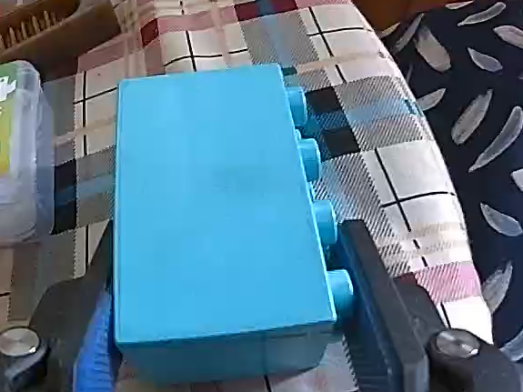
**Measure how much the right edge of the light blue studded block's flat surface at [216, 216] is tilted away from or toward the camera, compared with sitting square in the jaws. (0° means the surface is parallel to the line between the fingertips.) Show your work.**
Normal (right, down, forward): x=-0.03, y=-0.53, z=-0.85
Line between the fingertips: x=1.00, y=0.00, z=0.06
Result: 5° toward

